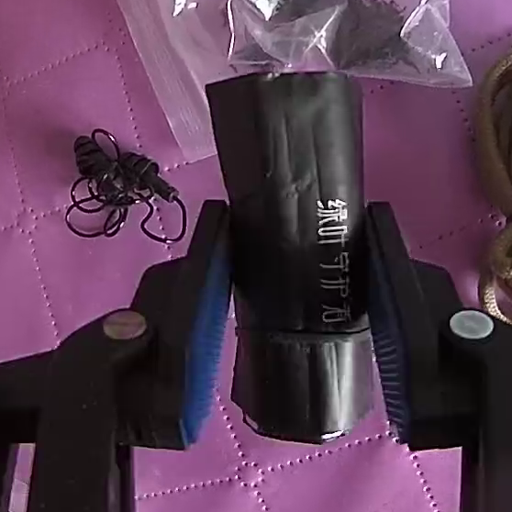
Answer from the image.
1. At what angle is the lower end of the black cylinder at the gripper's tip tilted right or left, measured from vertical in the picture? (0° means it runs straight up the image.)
3° right.
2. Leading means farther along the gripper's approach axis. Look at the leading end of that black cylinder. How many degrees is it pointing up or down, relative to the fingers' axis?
70° up.
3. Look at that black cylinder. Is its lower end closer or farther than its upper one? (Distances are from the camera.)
Farther.
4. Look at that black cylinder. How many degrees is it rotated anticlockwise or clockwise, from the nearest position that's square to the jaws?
3° anticlockwise.
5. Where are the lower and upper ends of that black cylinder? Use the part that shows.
(308, 443) and (289, 72)
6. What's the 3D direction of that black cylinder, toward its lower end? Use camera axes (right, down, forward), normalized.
x=0.05, y=0.97, z=0.23
